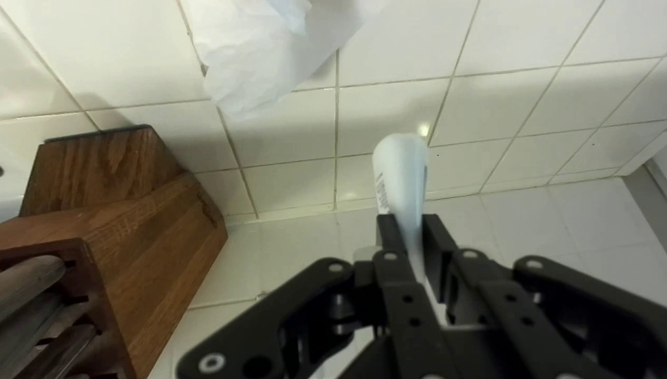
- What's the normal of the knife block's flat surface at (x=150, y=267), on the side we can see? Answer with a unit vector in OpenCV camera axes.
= [0.98, -0.17, 0.00]
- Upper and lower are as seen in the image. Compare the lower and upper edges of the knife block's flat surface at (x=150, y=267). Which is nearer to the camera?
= lower
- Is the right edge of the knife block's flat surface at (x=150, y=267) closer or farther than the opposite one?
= farther
